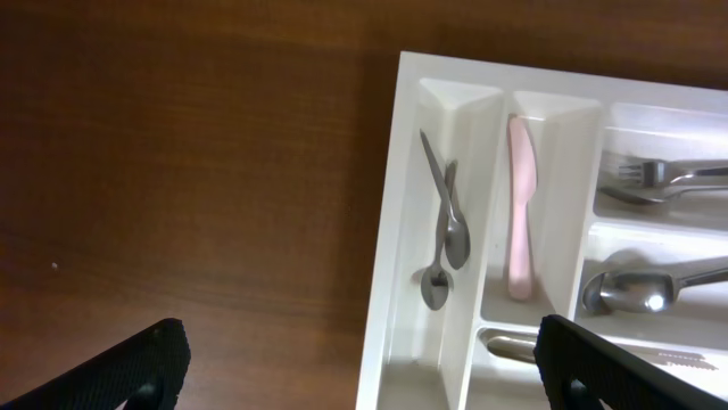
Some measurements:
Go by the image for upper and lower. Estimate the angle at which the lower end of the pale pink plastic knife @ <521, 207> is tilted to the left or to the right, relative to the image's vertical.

1 degree to the left.

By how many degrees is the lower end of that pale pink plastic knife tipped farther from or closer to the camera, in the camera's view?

4 degrees farther from the camera.

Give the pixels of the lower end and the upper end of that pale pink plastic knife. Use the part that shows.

<518, 299> and <522, 115>

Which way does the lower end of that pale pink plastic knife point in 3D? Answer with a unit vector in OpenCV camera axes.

x=0.01, y=1.00, z=0.06

